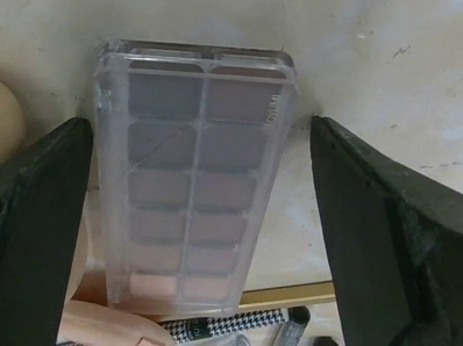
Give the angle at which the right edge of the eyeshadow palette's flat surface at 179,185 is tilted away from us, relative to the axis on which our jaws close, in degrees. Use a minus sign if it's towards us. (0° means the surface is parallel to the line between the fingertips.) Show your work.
Normal (right, down, forward): (0.05, 0.76, -0.65)
Line between the fingertips: (1.00, 0.00, 0.06)
Result: 1
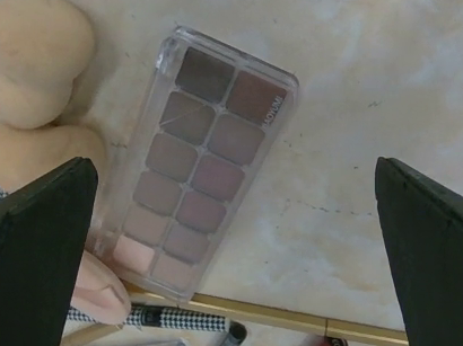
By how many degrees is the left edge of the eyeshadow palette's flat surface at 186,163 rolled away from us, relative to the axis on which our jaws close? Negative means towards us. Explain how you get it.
Normal (right, down, forward): (-0.24, 0.57, -0.78)
Line between the fingertips: (1.00, 0.00, -0.01)
Result: 14
